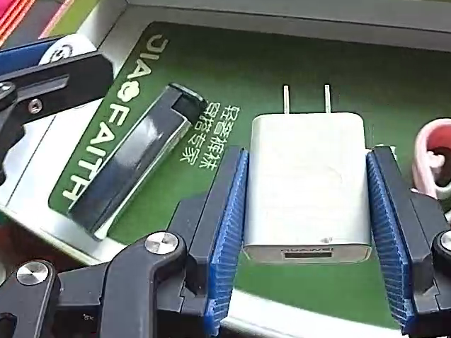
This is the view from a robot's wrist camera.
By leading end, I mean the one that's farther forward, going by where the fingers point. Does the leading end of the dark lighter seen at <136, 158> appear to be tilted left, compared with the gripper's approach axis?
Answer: nope
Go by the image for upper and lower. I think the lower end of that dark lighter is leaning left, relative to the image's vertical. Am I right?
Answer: yep
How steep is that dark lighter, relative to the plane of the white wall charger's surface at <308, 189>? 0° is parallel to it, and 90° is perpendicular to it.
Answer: 4 degrees
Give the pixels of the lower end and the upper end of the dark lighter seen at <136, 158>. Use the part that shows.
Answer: <81, 228> and <192, 89>
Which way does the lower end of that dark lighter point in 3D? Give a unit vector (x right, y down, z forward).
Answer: x=-0.60, y=0.79, z=-0.14
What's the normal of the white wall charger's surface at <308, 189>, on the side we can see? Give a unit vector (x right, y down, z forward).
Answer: x=-0.17, y=-0.37, z=-0.91
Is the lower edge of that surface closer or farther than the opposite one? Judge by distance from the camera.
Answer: closer
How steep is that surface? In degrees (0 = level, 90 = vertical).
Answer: 9 degrees
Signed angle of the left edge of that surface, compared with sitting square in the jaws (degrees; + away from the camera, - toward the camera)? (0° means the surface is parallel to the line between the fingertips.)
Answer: 1
